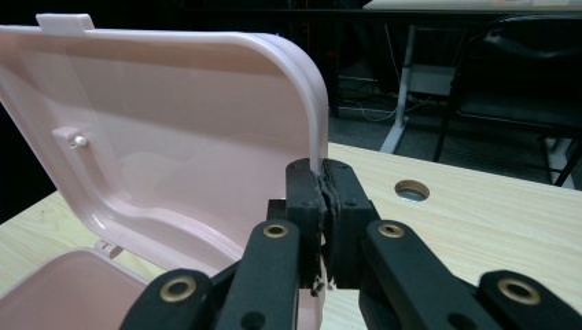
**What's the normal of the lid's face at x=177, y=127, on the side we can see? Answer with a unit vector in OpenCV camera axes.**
x=-0.41, y=0.48, z=-0.78

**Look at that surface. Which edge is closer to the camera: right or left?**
Right.

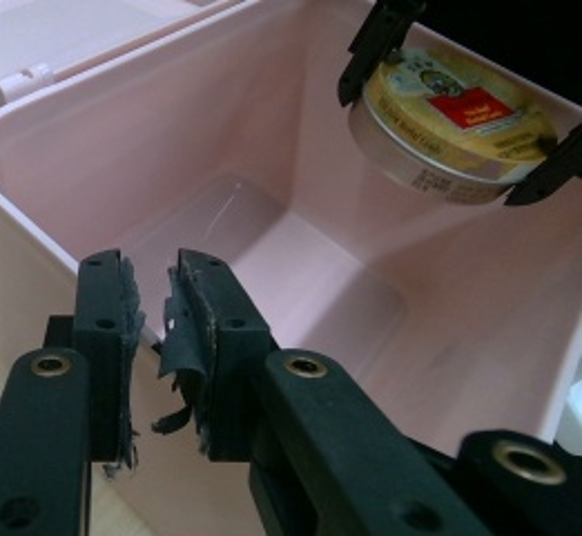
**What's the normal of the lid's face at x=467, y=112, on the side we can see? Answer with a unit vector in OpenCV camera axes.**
x=0.43, y=-0.56, z=-0.71

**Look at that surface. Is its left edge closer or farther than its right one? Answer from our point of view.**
Closer.

